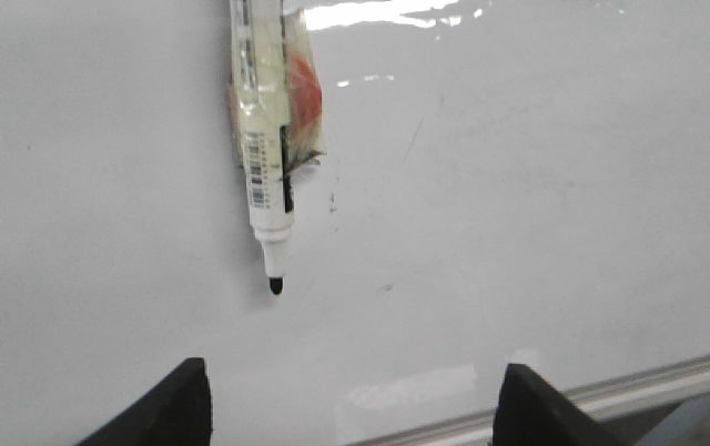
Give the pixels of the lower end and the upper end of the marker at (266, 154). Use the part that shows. (276, 293) and (255, 0)
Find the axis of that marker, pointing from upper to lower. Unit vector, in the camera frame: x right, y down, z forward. (0.01, 0.94, 0.35)
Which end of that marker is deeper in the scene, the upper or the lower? the lower end
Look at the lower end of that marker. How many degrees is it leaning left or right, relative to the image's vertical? 4 deg right
